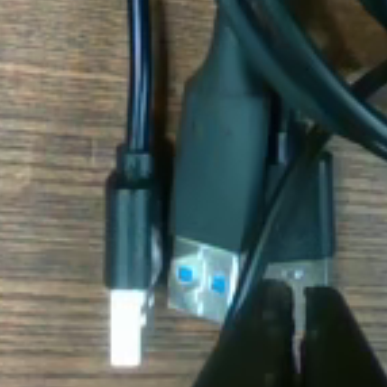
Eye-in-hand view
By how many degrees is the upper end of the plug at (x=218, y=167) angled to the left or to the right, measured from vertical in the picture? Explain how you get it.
Ends: upper (x=237, y=22); lower (x=199, y=319)
Result: 7° right.
